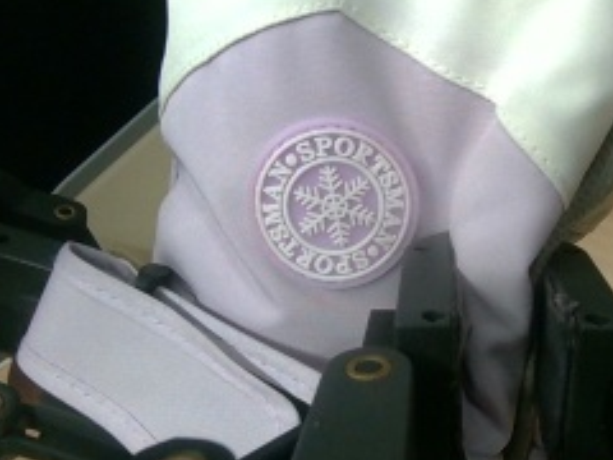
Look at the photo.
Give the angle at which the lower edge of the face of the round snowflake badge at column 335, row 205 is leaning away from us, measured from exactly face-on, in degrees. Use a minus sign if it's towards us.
9
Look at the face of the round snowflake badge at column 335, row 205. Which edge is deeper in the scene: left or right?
the left edge
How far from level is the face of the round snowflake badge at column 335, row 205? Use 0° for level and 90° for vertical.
53 degrees
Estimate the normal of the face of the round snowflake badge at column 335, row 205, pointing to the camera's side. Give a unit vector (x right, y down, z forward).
(-0.21, 0.19, -0.96)
